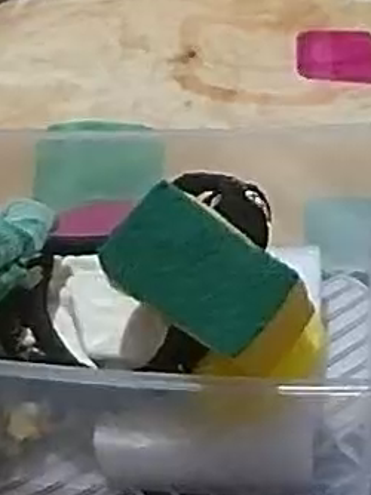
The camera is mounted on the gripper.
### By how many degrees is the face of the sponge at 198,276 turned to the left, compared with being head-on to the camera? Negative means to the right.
22

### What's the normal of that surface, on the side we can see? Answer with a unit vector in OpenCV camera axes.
x=-0.37, y=-0.32, z=-0.87

